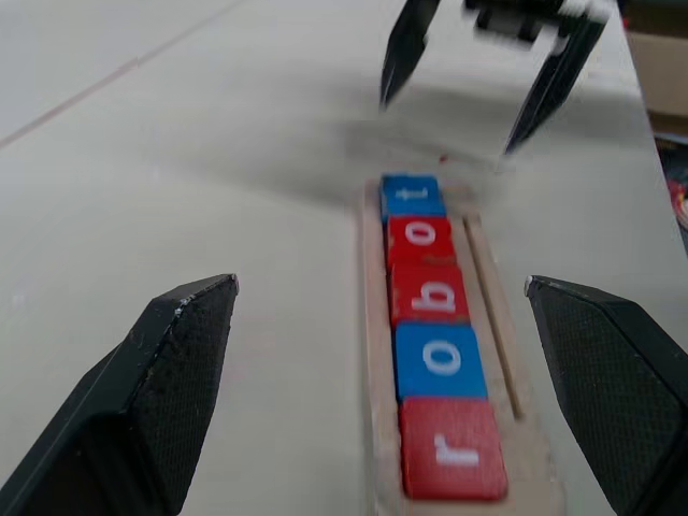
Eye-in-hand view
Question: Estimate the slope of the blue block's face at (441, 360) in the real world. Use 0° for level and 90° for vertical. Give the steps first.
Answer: Normal (right, down, forward): (0.01, -0.71, -0.70)
Up: (0.04, -0.69, -0.72)
Result: 2 degrees

